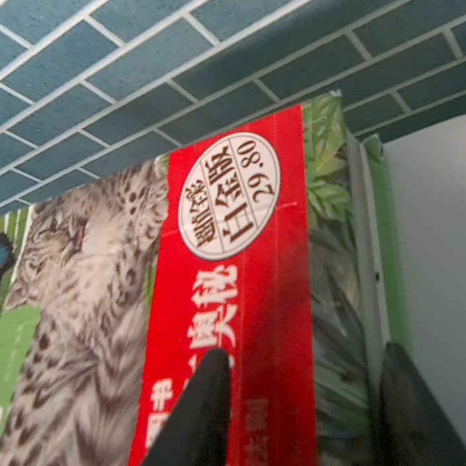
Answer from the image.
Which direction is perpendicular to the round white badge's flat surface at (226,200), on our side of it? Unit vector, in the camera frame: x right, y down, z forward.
x=-0.64, y=-0.31, z=-0.71
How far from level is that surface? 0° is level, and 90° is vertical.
1 deg
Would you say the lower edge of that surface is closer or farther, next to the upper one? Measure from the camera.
closer
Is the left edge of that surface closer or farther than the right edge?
farther
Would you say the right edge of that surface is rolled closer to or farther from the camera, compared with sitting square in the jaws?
closer to the camera
